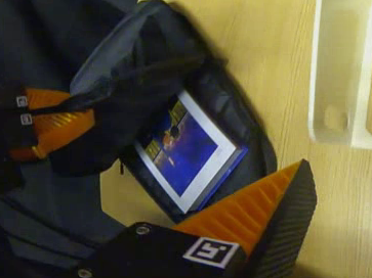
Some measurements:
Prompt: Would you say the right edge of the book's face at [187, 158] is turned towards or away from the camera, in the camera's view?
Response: Towards the camera.

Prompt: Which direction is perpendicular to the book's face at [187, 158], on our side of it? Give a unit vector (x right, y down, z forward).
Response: (-0.71, 0.01, -0.70)

